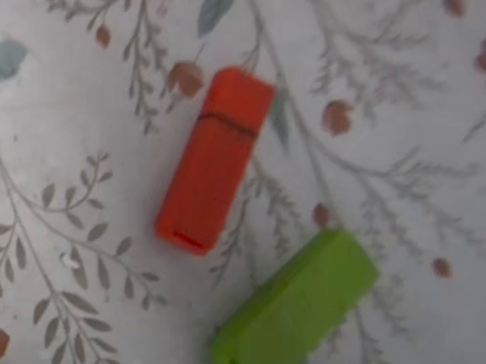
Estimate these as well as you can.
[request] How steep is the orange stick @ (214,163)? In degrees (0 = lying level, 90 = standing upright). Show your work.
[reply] Ends: upper (252,69); lower (179,248)
Axis, lower to upper (right, down, forward): [0.29, -0.90, 0.33]
Up: [0.67, -0.06, -0.74]
Result: 0°
